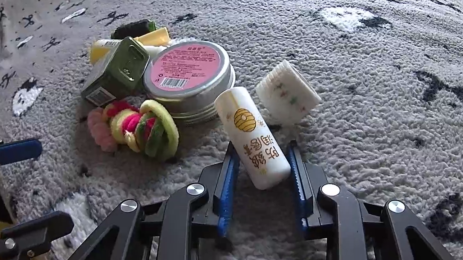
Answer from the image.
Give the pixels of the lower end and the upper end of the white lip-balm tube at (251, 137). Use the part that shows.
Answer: (276, 184) and (226, 90)
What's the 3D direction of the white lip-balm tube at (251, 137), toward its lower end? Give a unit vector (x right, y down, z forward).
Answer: (0.40, 0.83, -0.38)
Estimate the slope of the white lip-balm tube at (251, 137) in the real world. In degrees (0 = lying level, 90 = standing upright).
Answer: 14°
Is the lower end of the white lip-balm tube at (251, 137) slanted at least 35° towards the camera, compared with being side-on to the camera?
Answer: no
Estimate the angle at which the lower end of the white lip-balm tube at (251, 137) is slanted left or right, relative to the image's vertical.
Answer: 28° right
